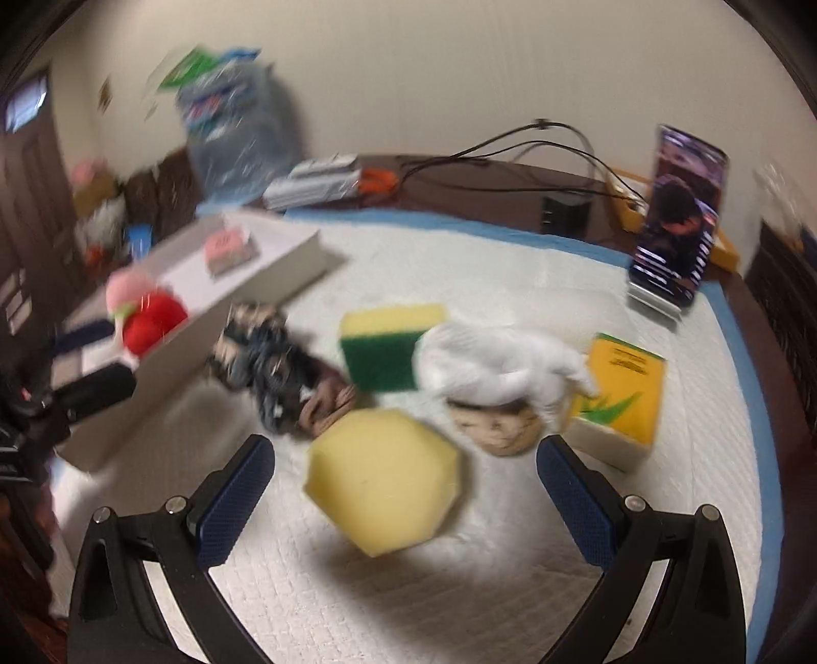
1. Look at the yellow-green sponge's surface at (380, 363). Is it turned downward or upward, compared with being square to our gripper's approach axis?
Downward.
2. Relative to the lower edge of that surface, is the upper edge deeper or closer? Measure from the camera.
Closer.
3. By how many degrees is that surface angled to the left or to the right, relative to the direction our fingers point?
1° to the left.
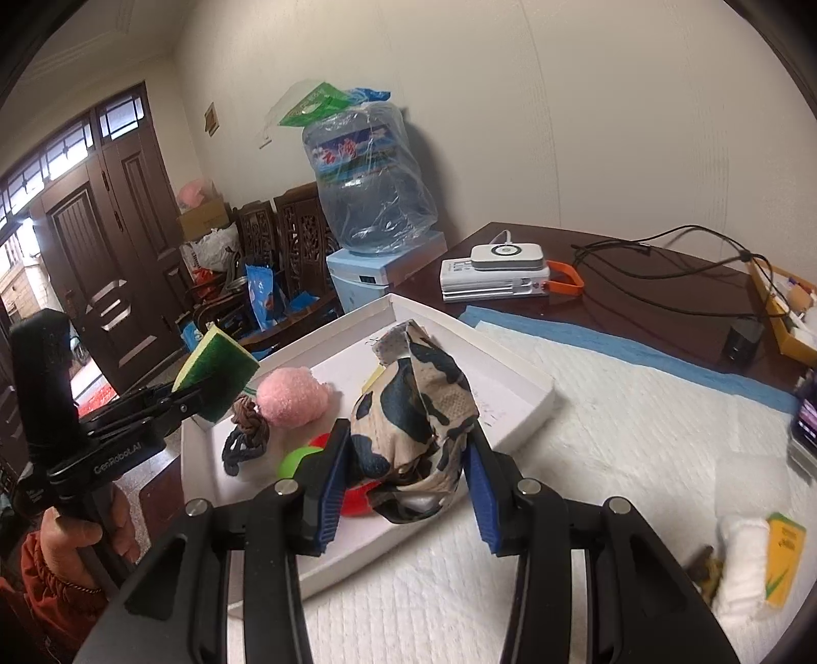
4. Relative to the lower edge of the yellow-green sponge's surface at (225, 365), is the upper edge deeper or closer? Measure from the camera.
Closer.
